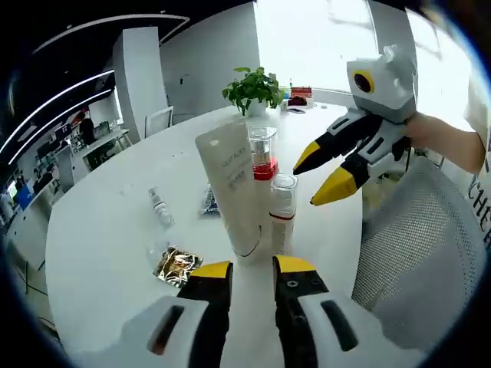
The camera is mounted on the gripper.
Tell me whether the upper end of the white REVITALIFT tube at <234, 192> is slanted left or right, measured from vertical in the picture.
left
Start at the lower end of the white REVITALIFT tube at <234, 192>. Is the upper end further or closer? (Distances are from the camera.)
closer
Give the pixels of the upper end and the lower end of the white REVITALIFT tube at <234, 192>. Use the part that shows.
<217, 125> and <252, 257>
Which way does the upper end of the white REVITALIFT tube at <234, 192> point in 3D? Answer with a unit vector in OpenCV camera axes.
[-0.17, -0.81, -0.56]
